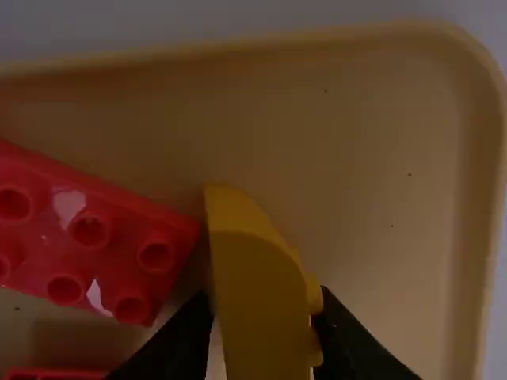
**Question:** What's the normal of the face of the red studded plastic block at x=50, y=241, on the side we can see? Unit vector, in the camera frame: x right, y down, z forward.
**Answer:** x=0.22, y=0.23, z=-0.95

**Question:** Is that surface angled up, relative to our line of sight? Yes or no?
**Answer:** No.

